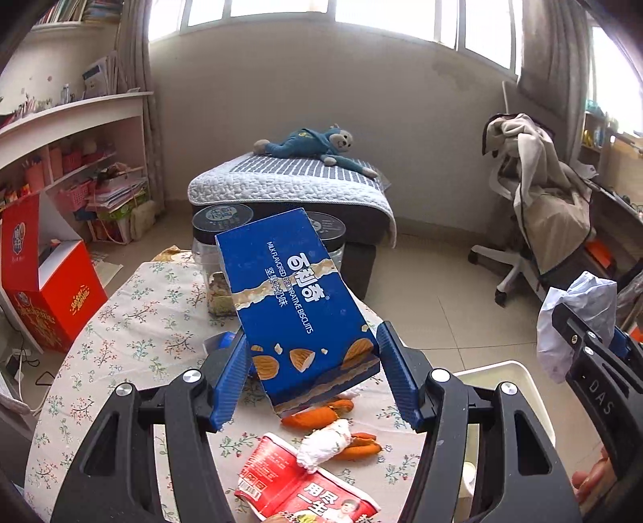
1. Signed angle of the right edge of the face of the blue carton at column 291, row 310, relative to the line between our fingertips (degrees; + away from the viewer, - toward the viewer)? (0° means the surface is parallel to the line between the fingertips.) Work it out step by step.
Normal (right, down, forward): (0.09, -0.50, -0.86)
Line between the fingertips: (1.00, 0.01, 0.03)
Result: 3
